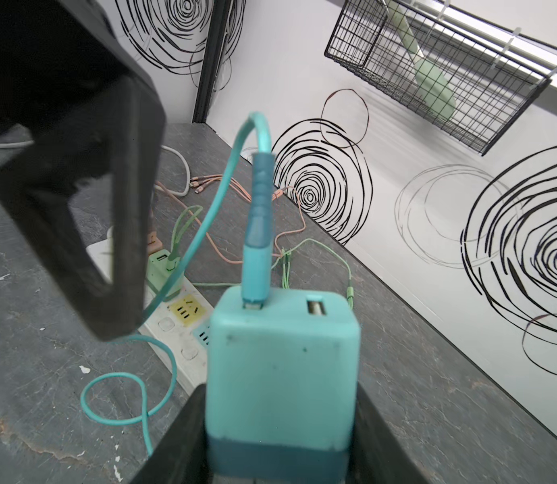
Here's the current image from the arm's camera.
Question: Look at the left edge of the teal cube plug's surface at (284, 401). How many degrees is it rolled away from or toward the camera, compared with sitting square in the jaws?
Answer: away by 2°

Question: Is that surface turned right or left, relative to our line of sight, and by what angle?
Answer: 0°

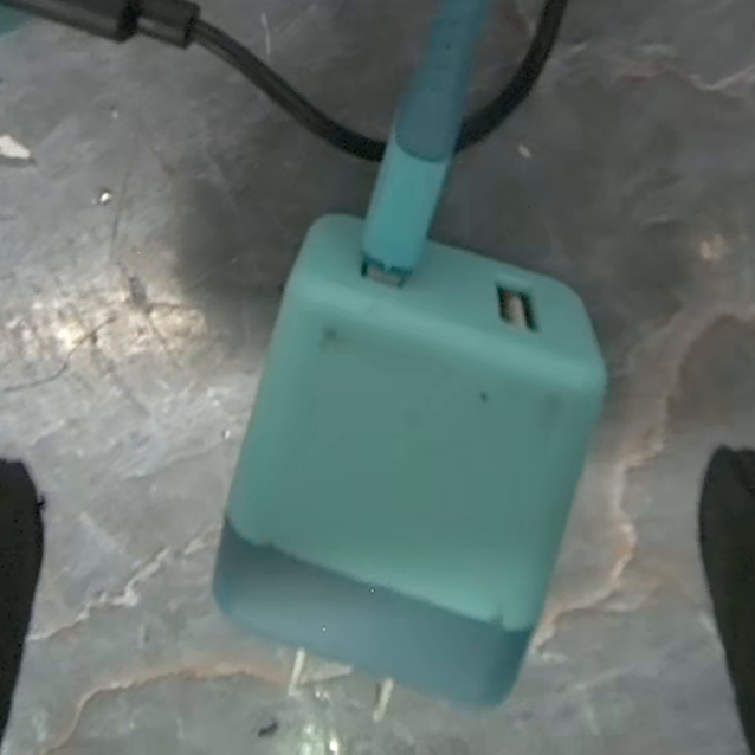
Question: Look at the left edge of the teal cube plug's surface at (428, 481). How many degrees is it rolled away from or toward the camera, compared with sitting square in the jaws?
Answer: away by 4°

